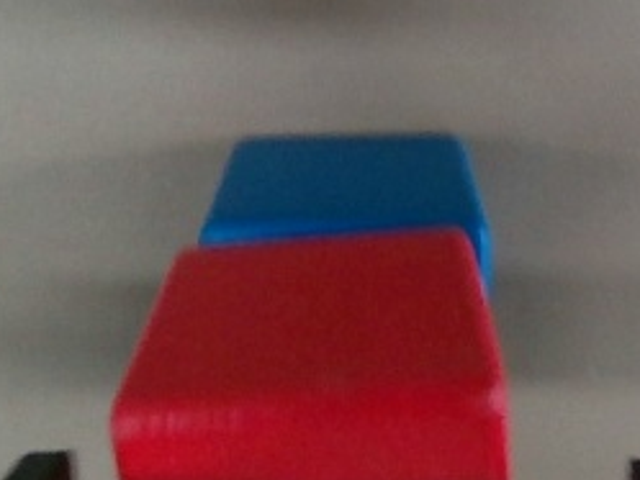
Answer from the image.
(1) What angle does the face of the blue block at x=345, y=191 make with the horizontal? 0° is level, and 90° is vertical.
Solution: 88 degrees
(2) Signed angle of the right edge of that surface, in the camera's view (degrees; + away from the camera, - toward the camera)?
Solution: -2
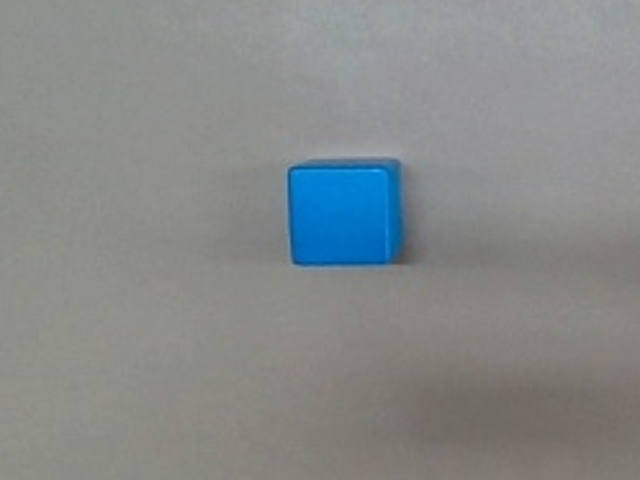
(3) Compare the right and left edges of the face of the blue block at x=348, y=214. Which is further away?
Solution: the left edge
